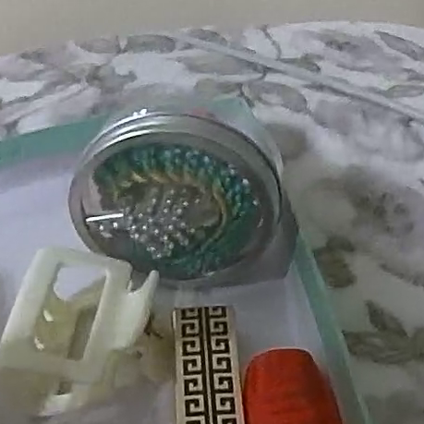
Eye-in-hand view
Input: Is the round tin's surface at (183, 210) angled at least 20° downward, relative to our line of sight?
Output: Yes.
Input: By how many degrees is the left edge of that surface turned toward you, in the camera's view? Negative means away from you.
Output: -7
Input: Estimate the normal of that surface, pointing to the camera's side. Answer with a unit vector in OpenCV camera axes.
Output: x=-0.07, y=0.52, z=-0.85
